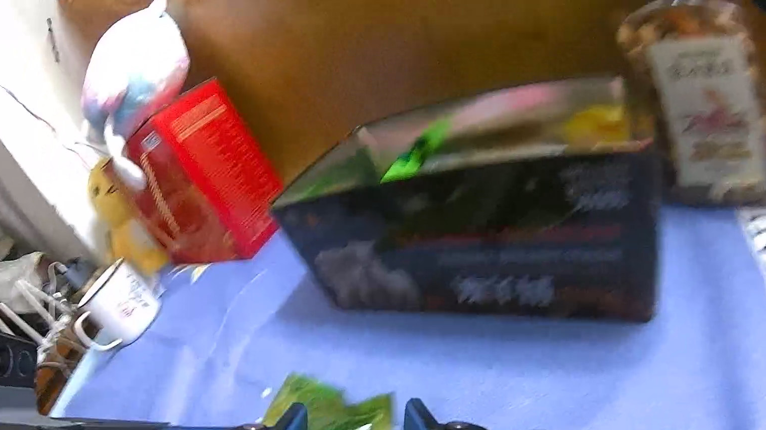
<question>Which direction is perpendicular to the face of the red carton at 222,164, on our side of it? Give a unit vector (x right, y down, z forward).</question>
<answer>[0.82, -0.09, -0.57]</answer>
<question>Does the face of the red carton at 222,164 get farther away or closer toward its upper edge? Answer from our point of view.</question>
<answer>farther away</answer>
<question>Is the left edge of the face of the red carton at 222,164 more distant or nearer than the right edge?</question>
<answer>nearer</answer>
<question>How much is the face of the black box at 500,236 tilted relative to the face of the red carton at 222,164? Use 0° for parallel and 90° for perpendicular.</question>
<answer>89 deg</answer>
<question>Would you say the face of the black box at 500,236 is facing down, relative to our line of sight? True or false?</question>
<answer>true</answer>
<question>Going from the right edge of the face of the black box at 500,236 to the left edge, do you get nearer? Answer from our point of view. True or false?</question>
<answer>false</answer>
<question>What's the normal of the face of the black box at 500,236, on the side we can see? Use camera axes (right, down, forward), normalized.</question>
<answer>[-0.42, 0.55, -0.72]</answer>
